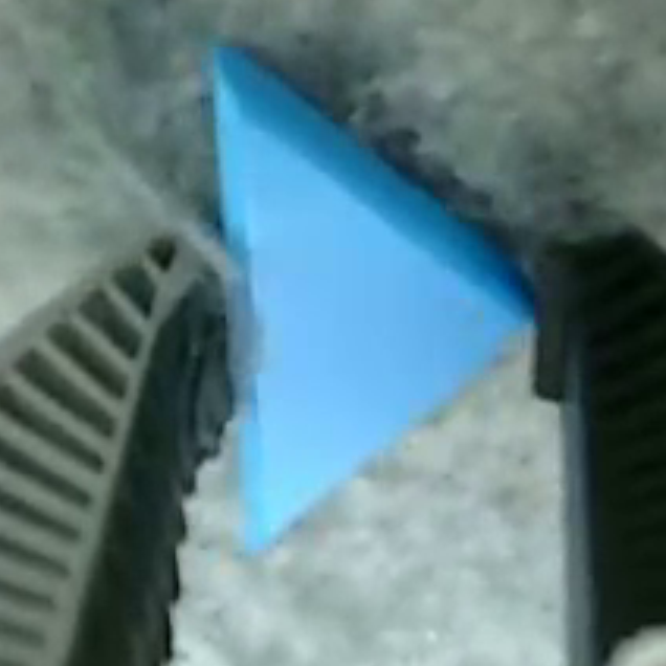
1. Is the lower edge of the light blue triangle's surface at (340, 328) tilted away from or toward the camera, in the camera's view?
away from the camera
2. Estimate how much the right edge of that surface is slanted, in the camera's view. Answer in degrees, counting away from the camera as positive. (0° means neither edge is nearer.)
6
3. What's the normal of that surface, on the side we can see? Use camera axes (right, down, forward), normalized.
[0.07, 0.64, -0.77]
